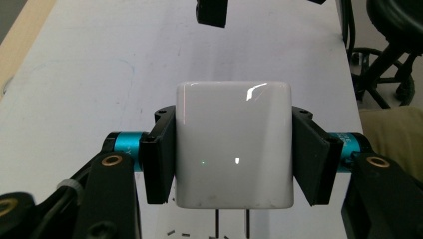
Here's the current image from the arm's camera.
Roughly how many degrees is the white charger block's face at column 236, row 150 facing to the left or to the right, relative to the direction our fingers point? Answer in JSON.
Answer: {"direction": "left", "degrees": 1}
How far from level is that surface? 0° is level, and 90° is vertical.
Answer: 25 degrees
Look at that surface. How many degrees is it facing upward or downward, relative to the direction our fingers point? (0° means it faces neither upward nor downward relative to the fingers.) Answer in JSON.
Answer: {"direction": "up", "degrees": 17}
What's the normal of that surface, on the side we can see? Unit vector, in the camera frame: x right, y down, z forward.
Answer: [-0.02, 0.01, -1.00]
